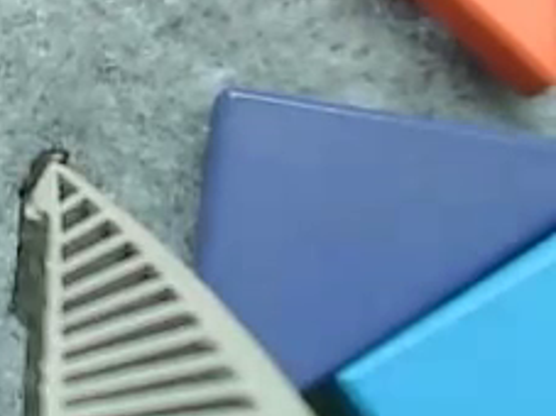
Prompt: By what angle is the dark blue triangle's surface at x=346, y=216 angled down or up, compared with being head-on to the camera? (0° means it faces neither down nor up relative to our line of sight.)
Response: 7 degrees up

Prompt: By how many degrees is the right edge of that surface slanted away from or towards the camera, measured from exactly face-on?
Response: 15 degrees away

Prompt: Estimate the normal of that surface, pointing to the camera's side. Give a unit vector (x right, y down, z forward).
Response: (0.21, -0.11, -0.97)

